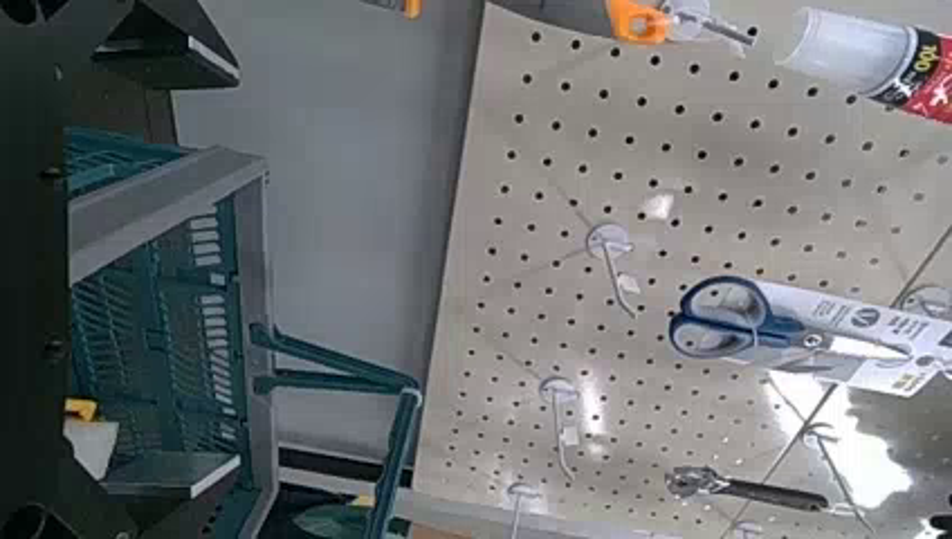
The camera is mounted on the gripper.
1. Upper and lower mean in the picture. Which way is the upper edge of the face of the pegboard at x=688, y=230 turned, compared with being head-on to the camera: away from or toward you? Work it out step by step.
Normal (right, down, forward): x=-0.09, y=0.49, z=-0.87
Result: Toward me
